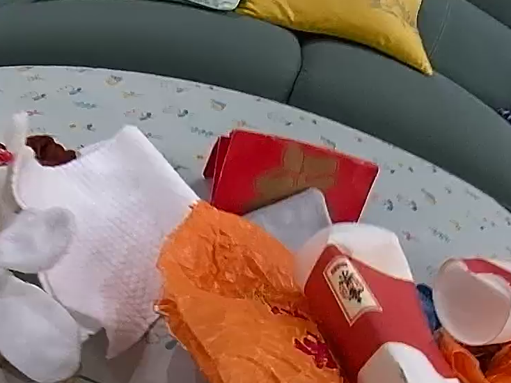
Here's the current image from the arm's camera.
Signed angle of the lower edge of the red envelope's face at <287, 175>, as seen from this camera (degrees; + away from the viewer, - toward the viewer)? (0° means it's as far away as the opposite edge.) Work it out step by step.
Normal (right, down, forward): x=0.24, y=0.15, z=-0.96
Result: 7
